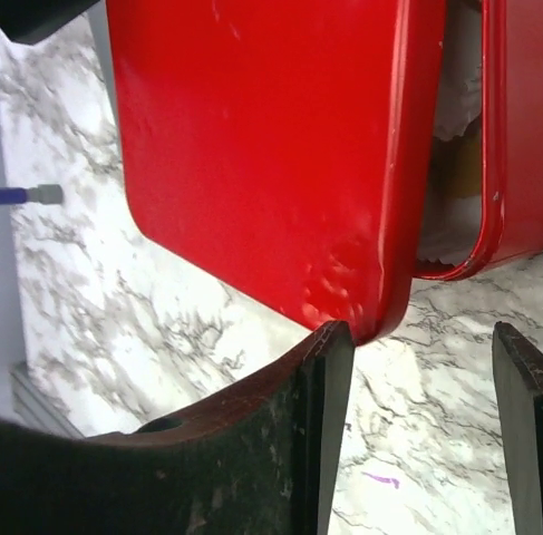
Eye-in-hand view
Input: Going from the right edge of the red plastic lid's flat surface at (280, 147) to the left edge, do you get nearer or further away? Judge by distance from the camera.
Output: further away
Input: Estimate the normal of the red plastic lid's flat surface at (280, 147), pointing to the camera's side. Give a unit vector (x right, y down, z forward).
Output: (-0.81, 0.18, -0.55)
